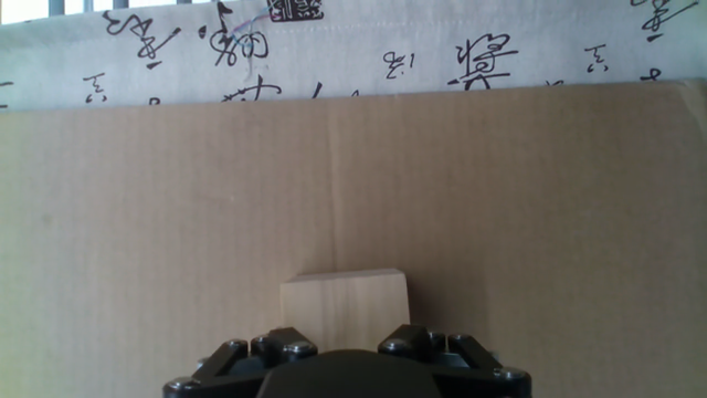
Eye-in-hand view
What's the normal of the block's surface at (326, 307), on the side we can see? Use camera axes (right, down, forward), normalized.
x=0.12, y=-0.39, z=-0.91

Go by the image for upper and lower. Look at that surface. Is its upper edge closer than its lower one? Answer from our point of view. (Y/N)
N

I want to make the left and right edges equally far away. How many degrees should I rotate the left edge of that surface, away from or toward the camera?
Turn it away from the camera by 4°.

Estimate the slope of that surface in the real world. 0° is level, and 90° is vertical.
19°.

